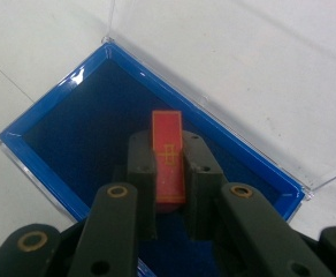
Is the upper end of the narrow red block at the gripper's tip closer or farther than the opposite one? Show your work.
Ends: upper column 165, row 110; lower column 172, row 211
Axis, lower to upper (right, down, forward): x=-0.07, y=-0.94, z=0.32
Result: Farther
